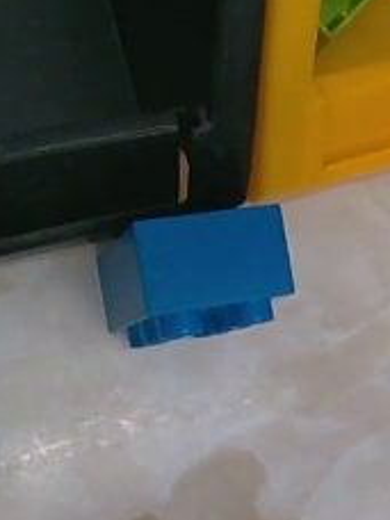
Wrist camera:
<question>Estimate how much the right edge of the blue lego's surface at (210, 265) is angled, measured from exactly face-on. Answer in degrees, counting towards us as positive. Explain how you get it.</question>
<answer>Normal (right, down, forward): x=0.26, y=-0.15, z=-0.95
Result: -16</answer>
